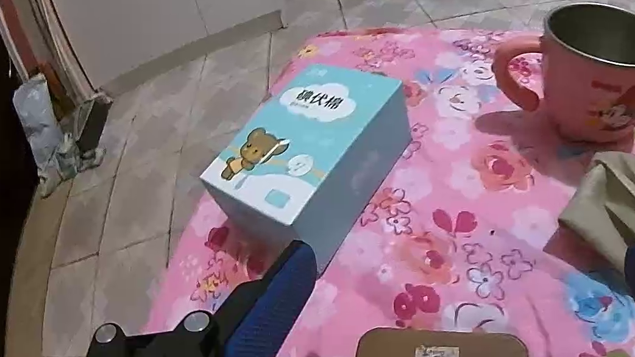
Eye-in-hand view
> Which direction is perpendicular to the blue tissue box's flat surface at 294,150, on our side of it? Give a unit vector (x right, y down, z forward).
[-0.28, -0.63, -0.72]
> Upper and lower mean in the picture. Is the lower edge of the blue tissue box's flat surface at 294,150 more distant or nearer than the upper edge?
Nearer.
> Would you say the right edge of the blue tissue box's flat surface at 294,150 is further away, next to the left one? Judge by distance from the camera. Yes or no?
No.
